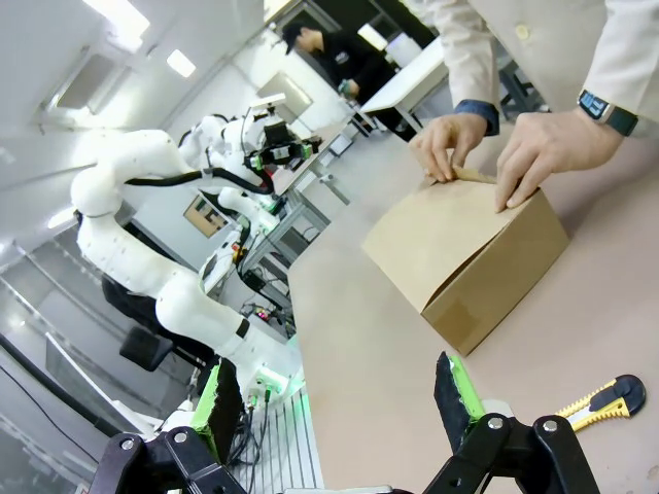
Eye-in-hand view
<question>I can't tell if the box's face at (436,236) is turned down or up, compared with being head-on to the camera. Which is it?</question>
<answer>up</answer>
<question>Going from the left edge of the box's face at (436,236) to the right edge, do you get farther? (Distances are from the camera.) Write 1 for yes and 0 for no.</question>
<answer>0</answer>
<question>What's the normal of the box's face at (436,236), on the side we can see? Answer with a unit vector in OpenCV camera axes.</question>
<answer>x=-0.68, y=-0.66, z=-0.32</answer>
